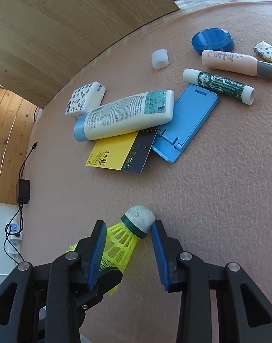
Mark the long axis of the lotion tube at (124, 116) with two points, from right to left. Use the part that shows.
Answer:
(176, 103) and (73, 133)
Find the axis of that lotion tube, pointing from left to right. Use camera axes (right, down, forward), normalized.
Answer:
(0.82, -0.02, -0.57)
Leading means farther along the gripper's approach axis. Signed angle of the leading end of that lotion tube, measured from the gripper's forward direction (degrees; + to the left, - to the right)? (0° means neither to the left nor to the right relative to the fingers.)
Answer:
53
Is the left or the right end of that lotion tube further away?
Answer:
the left end
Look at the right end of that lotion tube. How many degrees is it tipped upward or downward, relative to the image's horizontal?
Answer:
16 degrees upward
